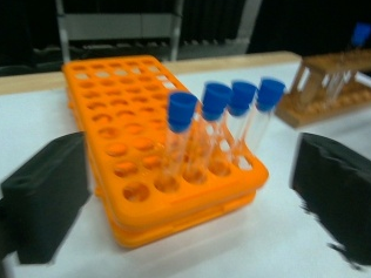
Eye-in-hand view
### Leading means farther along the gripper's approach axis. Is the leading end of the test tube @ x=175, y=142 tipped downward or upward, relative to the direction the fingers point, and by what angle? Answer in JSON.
{"direction": "down", "degrees": 62}

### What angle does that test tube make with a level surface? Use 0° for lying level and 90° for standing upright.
83°

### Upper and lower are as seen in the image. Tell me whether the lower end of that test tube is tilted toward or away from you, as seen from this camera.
Away

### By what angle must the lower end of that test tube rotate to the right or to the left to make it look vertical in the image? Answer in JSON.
{"turn": "right", "degrees": 11}

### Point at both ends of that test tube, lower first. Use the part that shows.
x=165, y=192 and x=185, y=92

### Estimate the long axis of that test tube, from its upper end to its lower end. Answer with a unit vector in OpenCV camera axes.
(-0.16, 0.69, 0.70)

